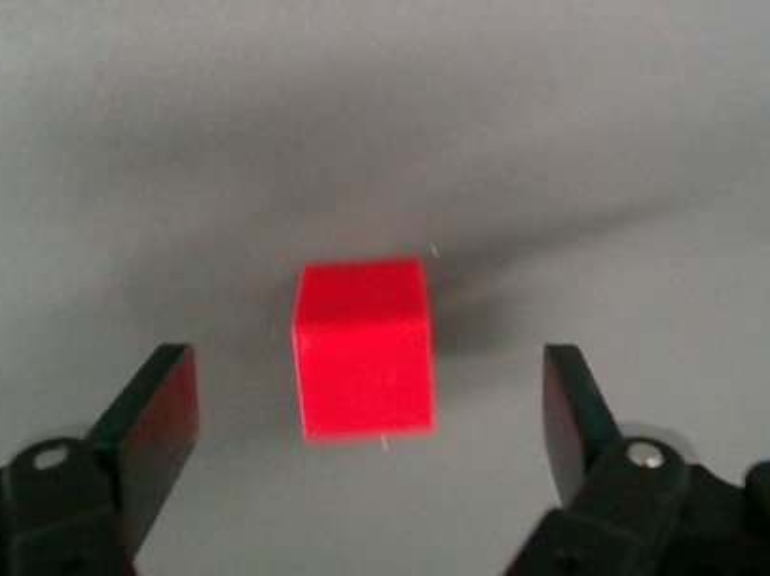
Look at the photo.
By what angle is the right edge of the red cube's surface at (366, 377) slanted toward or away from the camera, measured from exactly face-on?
1° toward.

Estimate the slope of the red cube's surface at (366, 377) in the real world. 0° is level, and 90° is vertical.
1°.

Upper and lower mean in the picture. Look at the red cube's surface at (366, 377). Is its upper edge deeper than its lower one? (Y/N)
N

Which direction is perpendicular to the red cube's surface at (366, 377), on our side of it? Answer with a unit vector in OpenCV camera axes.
x=0.01, y=0.44, z=-0.90

